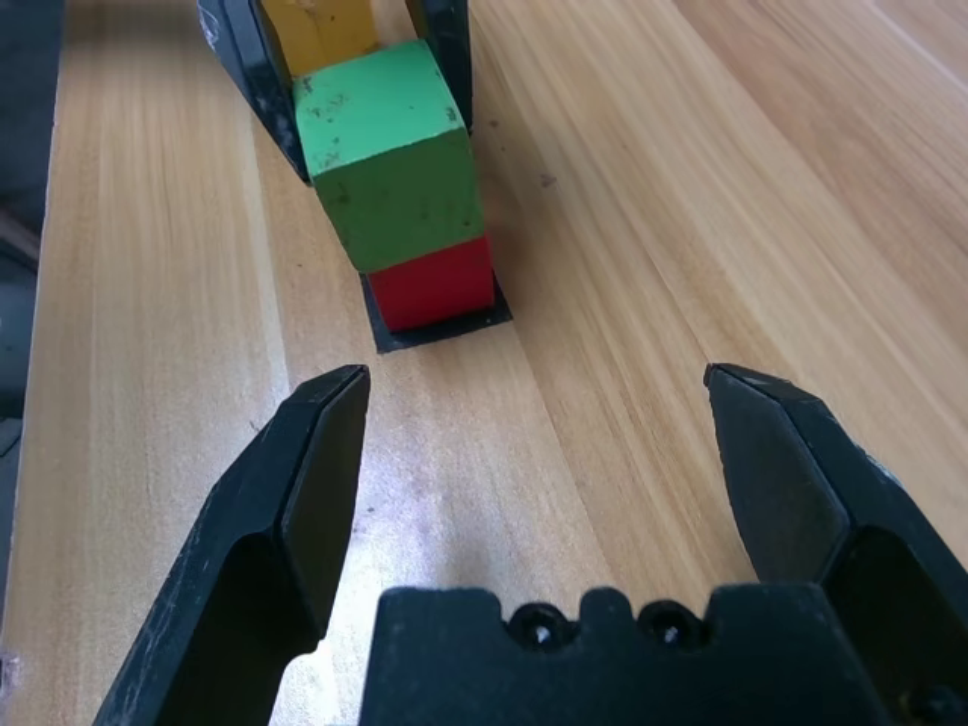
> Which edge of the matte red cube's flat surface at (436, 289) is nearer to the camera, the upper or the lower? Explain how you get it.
Normal (right, down, forward): (0.27, 0.83, -0.49)
Result: upper
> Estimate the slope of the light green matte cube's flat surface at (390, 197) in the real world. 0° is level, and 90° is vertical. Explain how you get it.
Normal (right, down, forward): (0.28, 0.81, -0.51)
Up: (-0.06, -0.48, -0.87)
Result: 88 degrees
